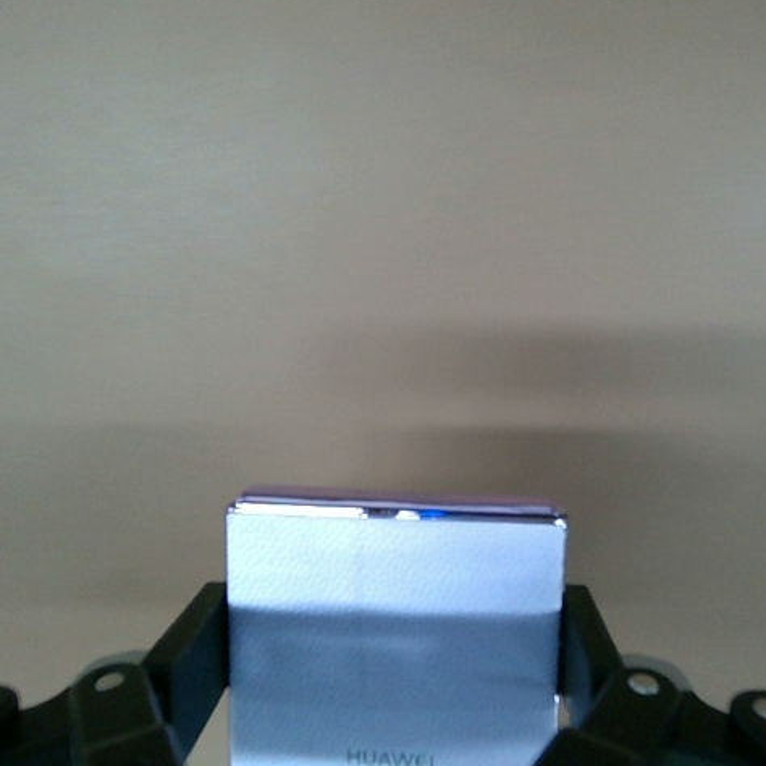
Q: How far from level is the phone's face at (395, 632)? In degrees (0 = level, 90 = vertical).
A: 9°
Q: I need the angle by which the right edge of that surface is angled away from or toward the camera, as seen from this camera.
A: toward the camera by 7°
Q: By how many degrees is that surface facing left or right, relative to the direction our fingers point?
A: left by 3°
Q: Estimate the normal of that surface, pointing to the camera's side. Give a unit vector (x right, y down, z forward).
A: x=-0.13, y=0.06, z=-0.99
